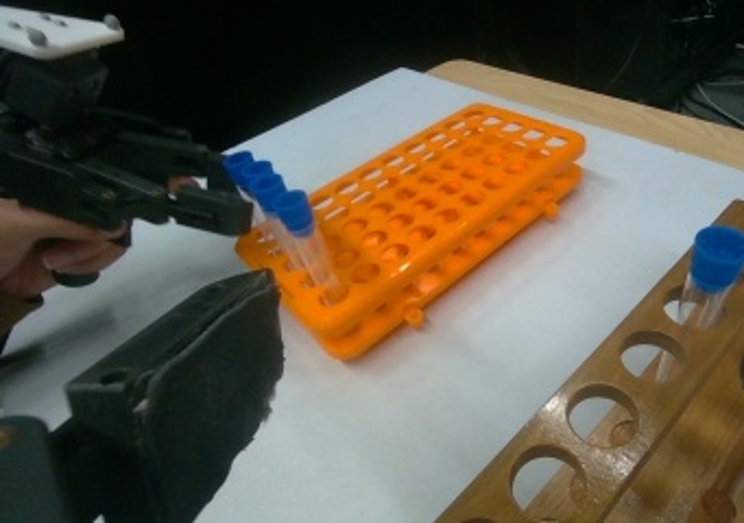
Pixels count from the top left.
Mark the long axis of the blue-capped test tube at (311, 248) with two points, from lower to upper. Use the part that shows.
(335, 302) and (285, 192)
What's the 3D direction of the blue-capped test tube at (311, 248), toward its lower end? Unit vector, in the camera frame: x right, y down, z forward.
x=0.22, y=0.67, z=0.71
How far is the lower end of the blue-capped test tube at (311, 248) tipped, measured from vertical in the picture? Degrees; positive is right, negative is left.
24
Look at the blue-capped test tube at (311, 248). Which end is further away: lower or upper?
The lower end
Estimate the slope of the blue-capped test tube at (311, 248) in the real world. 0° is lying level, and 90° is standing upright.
84 degrees
